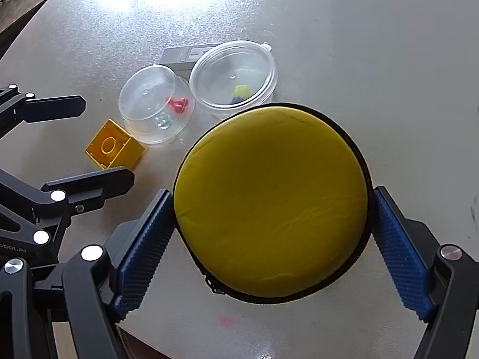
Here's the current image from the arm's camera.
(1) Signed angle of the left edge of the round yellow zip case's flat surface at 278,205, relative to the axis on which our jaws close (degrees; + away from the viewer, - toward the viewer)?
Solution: 6
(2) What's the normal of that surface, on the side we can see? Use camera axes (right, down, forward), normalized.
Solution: [-0.20, -0.22, -0.95]
